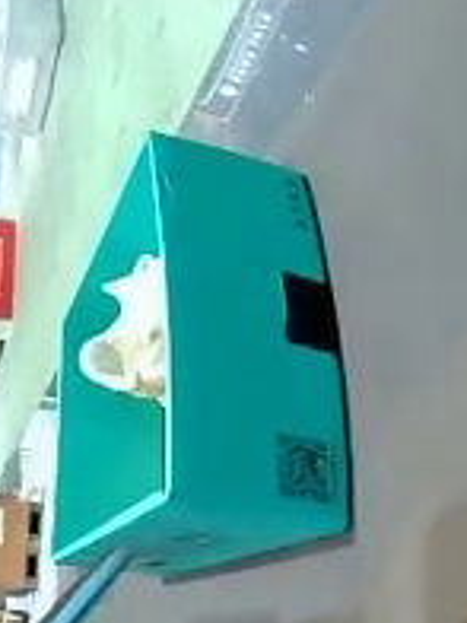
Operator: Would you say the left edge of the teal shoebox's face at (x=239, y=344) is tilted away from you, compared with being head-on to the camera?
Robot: No.
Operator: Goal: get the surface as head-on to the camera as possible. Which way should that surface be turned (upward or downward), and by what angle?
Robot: Turn it down by 27°.
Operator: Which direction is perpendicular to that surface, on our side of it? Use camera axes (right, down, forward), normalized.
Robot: (0.44, -0.45, -0.77)
